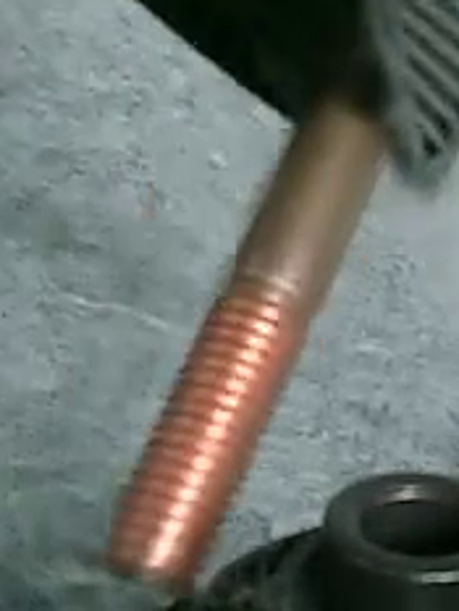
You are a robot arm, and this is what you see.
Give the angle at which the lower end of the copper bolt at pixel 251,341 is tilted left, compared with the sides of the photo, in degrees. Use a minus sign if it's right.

26

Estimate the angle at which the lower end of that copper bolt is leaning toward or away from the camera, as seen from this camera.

Toward the camera by 16 degrees.

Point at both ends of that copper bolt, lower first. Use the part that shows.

137,578 and 360,112

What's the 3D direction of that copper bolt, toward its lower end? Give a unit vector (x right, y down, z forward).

(-0.42, 0.86, -0.29)

